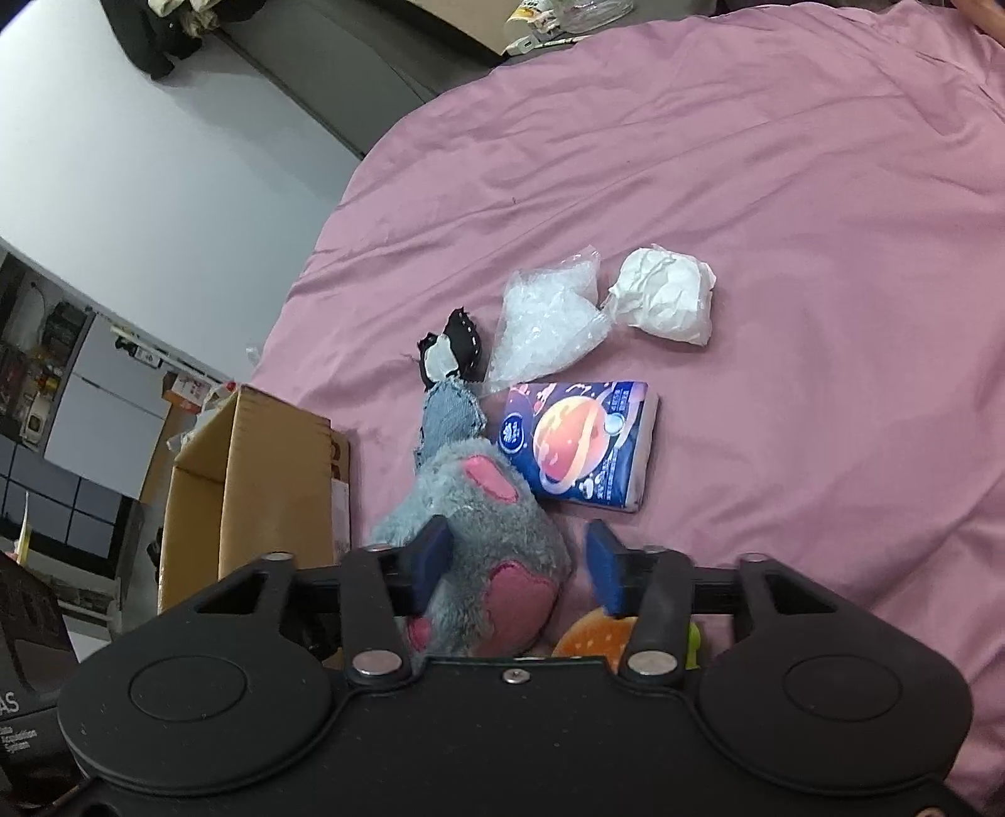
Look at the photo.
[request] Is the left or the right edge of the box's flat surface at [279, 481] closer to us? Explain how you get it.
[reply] Normal (right, down, forward): x=0.71, y=-0.47, z=-0.52
Result: The left edge.
